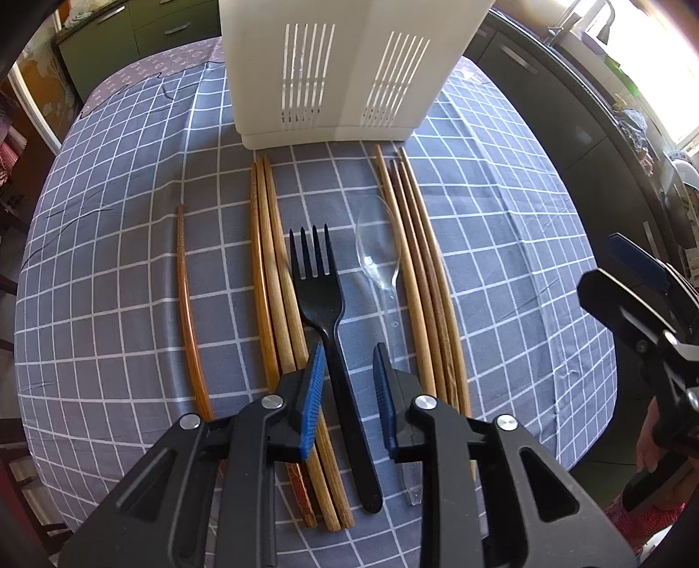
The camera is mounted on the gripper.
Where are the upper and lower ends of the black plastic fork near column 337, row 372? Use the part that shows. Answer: column 304, row 226 and column 376, row 513
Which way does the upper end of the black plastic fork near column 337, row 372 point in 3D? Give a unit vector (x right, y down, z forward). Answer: [-0.24, -0.94, 0.23]
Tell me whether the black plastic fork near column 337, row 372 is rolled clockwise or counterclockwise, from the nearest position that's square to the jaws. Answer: CCW
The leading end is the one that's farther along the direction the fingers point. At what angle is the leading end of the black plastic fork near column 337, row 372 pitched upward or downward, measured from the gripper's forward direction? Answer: 61° up
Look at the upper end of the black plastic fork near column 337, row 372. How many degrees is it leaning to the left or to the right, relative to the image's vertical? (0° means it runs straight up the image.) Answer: 14° left
